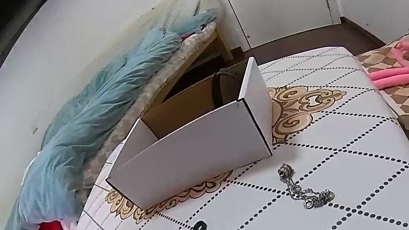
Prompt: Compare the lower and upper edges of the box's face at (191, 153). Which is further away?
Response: the lower edge

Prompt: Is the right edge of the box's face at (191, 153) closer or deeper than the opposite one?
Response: closer

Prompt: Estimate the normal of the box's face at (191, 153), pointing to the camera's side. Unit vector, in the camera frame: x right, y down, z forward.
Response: (-0.15, 0.52, -0.84)

